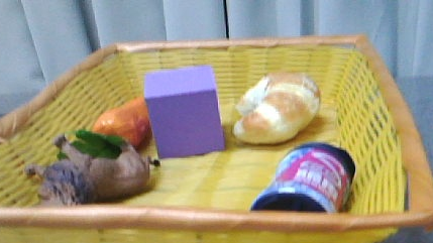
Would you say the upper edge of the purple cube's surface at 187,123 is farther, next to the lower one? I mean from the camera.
No.

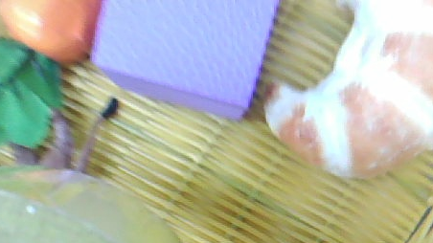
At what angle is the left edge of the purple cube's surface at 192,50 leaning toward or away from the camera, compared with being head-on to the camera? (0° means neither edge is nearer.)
Toward by 1°.

